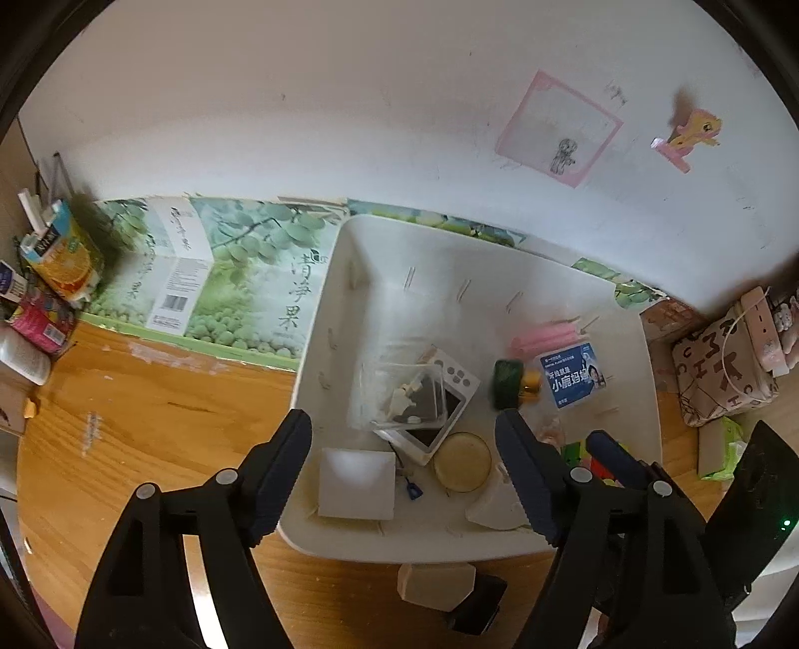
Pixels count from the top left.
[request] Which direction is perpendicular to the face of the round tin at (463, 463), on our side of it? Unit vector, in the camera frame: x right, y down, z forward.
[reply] (0.14, -0.44, -0.89)
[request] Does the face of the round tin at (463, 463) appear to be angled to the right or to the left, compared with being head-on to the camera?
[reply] To the right.
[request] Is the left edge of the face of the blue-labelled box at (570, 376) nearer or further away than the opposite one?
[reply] Nearer.
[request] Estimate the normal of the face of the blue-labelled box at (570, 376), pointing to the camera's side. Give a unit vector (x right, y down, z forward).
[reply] (0.16, -0.44, -0.89)
